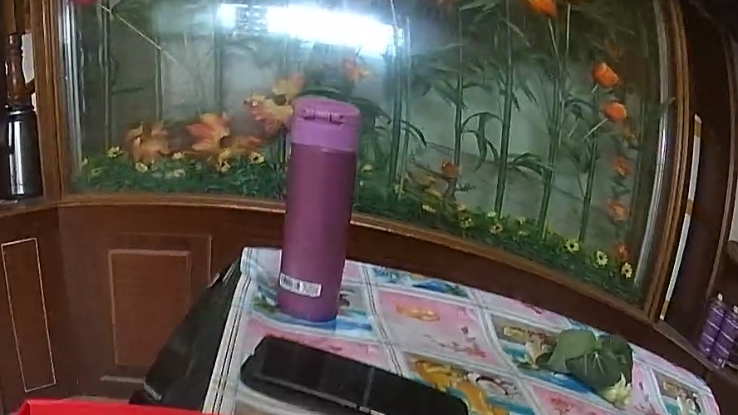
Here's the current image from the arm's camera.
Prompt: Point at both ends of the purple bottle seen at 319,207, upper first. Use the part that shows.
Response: 329,97 and 304,319

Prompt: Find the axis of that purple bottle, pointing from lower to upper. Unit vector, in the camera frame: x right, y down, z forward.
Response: x=0.19, y=-0.97, z=-0.12

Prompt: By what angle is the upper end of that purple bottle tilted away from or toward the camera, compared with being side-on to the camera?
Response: toward the camera by 9°

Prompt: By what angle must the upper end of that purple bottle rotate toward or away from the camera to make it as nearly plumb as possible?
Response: 0°

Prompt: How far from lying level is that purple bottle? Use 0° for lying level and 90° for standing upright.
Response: 87°

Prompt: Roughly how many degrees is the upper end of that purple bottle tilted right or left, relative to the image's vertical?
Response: right by 7°

